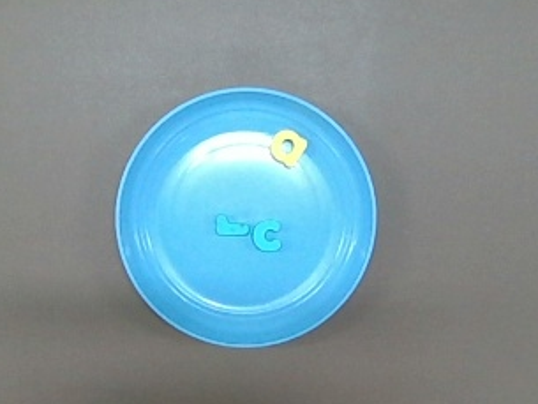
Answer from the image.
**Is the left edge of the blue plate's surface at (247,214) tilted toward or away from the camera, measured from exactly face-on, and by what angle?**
Toward by 3 deg

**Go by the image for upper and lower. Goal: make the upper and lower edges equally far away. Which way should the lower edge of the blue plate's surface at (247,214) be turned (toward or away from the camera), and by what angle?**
Turn it toward the camera by 2 deg

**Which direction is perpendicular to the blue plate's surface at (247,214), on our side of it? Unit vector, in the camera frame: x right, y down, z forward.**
(0.08, 0.02, -1.00)

